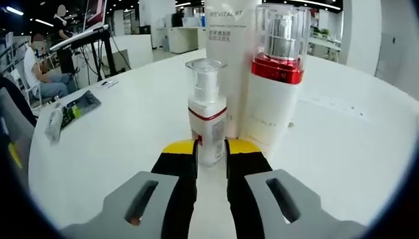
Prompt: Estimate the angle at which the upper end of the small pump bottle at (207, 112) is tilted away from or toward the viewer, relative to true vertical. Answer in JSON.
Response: {"direction": "away", "degrees": 7}

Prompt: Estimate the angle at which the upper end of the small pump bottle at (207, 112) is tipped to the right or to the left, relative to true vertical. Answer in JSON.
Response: {"direction": "left", "degrees": 2}

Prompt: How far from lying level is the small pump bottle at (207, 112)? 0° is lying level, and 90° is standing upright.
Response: 83°

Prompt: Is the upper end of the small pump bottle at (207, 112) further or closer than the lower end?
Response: Closer

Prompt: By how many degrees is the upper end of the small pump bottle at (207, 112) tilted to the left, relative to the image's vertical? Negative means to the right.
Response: 4

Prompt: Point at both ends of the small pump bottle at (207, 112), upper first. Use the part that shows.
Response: (204, 58) and (211, 166)

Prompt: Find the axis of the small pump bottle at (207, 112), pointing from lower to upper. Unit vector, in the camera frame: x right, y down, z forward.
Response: x=-0.05, y=-0.83, z=-0.56

